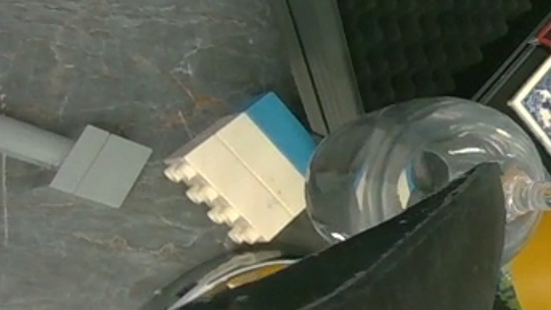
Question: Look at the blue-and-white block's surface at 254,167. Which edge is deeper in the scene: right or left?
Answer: the right edge

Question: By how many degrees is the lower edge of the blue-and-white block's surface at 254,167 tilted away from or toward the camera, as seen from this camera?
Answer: toward the camera by 2 deg

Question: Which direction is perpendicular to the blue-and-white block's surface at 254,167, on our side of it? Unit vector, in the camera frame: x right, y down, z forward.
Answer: x=0.37, y=-0.05, z=-0.93

